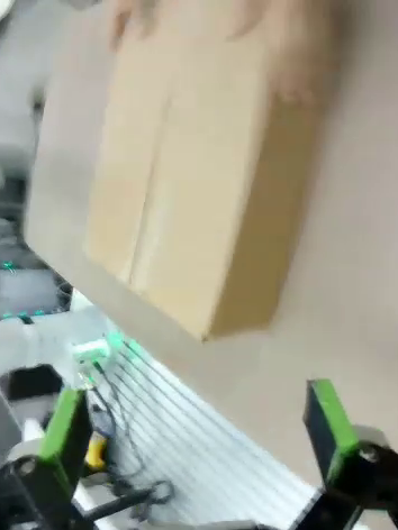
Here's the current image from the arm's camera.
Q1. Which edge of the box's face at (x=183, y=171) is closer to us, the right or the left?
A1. right

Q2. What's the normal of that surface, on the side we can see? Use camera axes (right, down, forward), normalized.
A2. [-0.71, 0.05, -0.71]

